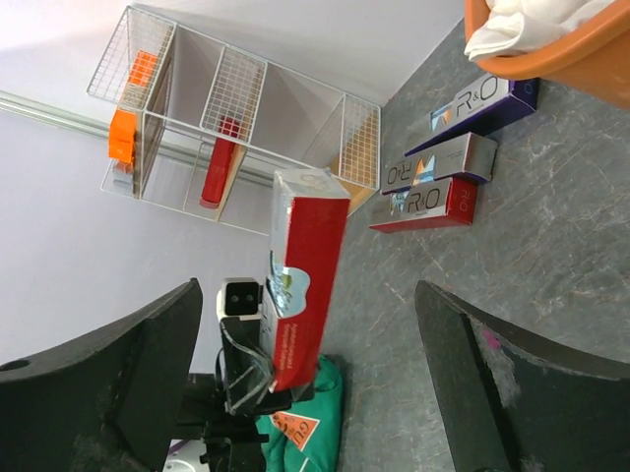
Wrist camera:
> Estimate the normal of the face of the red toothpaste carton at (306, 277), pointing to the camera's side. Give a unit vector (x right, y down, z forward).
x=0.17, y=0.53, z=-0.83
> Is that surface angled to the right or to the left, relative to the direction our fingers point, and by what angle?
10 deg to the right.
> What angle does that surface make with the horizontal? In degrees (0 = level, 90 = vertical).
89 deg.
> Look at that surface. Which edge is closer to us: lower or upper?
The upper edge.
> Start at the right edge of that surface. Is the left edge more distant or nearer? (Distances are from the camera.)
Nearer.
